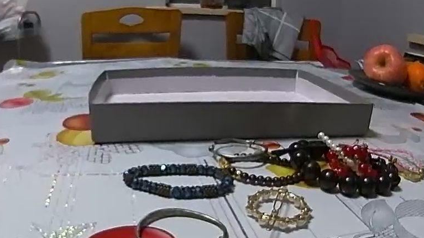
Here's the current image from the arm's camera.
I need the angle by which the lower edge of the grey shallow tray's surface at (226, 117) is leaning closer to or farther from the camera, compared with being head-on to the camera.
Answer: 21 degrees farther from the camera
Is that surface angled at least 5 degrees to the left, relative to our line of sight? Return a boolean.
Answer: false
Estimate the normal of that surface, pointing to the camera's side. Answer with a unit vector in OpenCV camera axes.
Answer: x=0.22, y=0.35, z=-0.91
